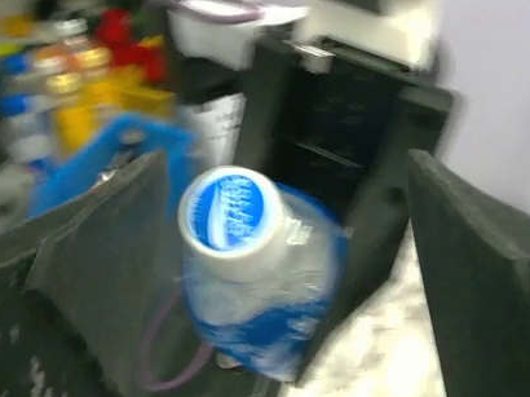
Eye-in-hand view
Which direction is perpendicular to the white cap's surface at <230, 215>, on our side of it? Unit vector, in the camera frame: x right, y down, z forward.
x=-0.18, y=-0.31, z=-0.93

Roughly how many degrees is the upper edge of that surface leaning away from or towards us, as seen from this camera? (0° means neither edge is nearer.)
17 degrees away from us

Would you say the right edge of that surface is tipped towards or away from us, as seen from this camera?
towards us

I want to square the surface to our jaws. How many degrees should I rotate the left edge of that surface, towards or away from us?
turn it 5 degrees towards us

